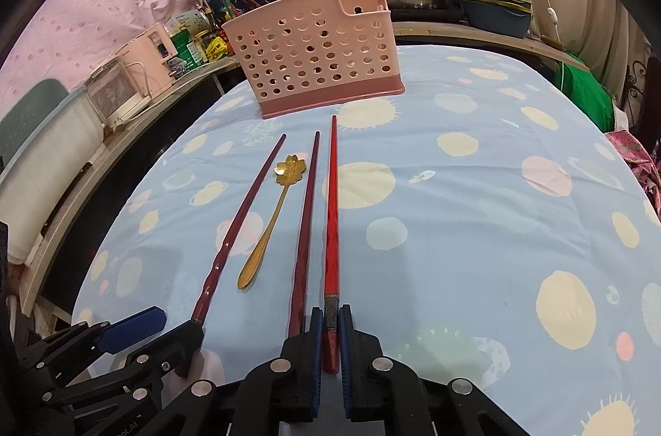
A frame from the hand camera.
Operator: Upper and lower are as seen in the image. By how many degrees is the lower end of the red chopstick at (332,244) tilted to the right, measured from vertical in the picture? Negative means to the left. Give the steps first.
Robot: Ends: lower (330,373); upper (333,115)
Result: -1
